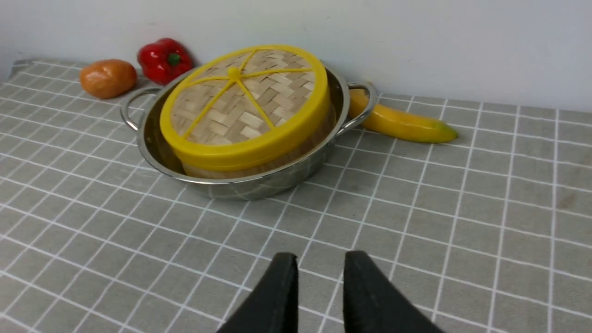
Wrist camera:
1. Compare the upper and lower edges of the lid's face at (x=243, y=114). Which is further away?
Upper
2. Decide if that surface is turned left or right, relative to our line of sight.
Left
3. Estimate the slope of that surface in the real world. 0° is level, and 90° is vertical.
9 degrees
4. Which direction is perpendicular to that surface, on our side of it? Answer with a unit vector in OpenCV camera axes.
x=-0.31, y=-0.60, z=-0.74
